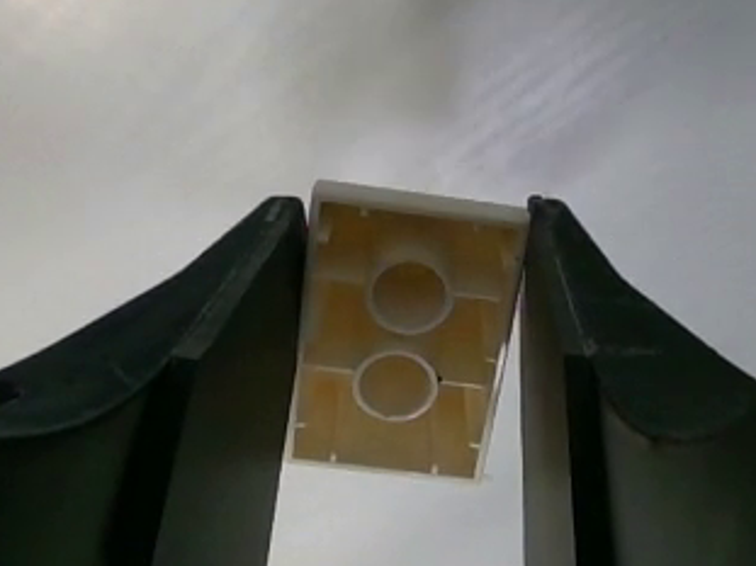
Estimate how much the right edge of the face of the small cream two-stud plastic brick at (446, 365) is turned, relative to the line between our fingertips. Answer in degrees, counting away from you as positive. 1
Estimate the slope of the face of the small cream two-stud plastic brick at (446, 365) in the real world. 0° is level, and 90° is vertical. 17°
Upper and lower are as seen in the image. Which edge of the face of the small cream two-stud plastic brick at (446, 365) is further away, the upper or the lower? lower
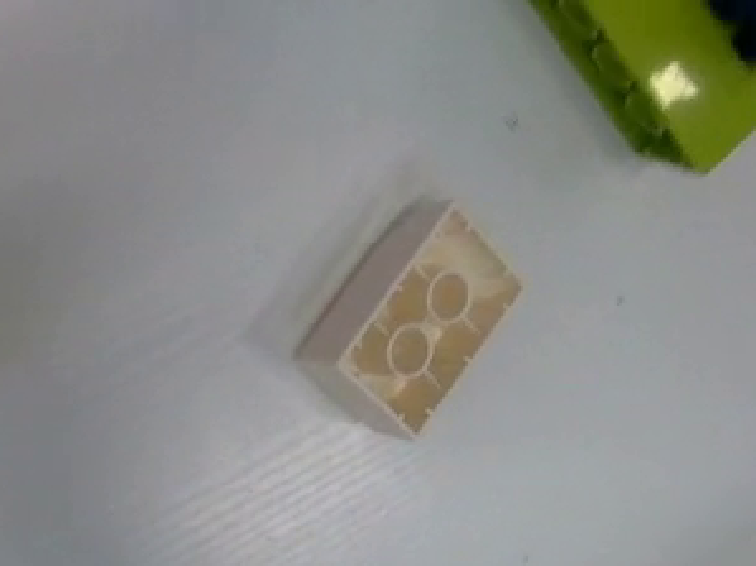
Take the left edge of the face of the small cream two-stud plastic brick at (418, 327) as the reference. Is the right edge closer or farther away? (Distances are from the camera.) farther away
